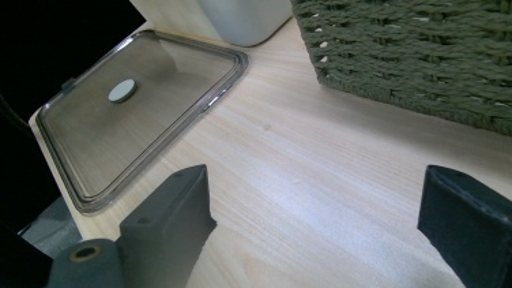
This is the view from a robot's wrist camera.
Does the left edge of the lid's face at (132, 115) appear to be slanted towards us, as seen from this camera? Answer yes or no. No
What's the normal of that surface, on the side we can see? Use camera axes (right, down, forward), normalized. x=-0.44, y=-0.62, z=-0.65
